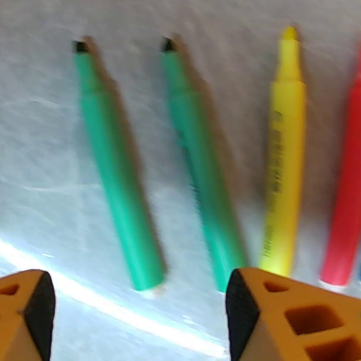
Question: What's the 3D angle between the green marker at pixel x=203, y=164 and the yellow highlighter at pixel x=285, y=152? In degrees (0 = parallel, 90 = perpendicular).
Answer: 20°

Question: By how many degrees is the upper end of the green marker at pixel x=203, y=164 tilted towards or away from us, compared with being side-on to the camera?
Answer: towards by 6°

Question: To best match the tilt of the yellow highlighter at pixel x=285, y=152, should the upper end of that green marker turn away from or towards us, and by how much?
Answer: turn it away from us by 3°

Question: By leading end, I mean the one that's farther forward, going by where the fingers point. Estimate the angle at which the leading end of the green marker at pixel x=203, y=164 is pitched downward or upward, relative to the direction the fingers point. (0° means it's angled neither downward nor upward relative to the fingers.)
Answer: up by 53°

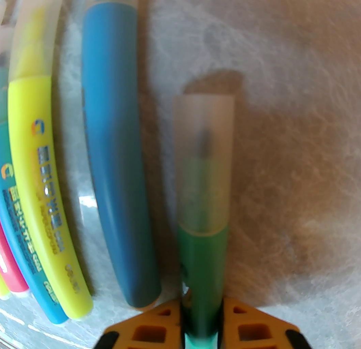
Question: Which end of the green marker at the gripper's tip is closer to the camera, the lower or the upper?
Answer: upper

